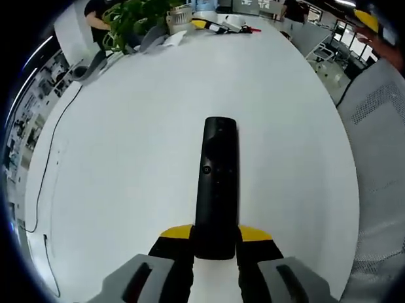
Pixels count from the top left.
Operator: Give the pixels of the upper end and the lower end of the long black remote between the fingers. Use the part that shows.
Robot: 222,117 and 213,259
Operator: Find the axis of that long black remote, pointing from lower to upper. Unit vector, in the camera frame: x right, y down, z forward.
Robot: [0.11, -0.88, 0.46]
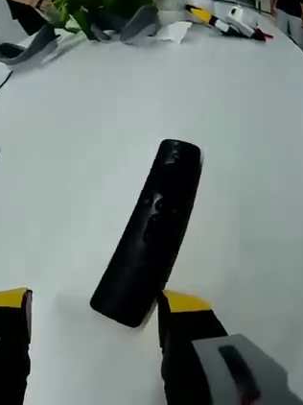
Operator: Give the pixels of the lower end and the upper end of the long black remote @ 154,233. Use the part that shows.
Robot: 114,320 and 184,141
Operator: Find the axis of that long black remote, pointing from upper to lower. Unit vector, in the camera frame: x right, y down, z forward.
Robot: [-0.33, 0.85, -0.40]
